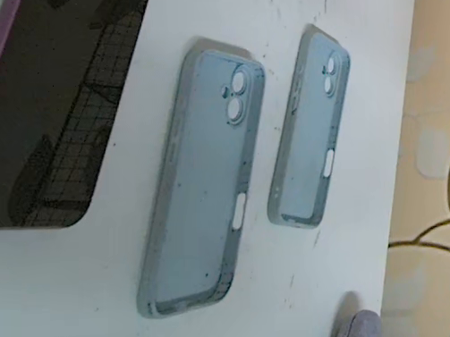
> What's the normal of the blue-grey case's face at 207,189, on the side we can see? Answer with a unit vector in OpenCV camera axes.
x=0.83, y=0.05, z=-0.55
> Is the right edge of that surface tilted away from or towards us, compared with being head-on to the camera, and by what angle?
away by 56 degrees
